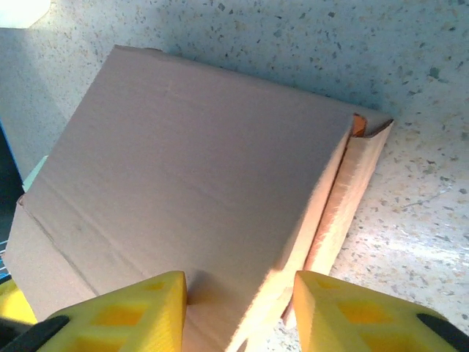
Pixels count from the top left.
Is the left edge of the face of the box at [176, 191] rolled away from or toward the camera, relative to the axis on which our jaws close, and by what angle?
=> 26° away.
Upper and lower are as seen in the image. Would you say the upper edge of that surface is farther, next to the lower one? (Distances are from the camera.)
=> Yes.
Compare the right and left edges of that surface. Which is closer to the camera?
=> Right.
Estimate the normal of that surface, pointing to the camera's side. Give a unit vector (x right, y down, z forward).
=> [-0.45, -0.27, -0.85]
